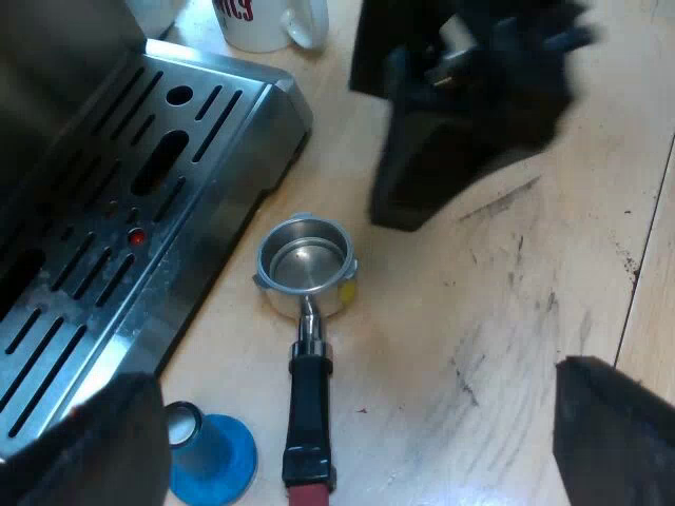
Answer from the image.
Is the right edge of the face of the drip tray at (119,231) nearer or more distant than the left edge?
nearer
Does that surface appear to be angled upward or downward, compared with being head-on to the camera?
up
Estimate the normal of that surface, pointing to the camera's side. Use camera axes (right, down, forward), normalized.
x=-0.09, y=-0.54, z=-0.84
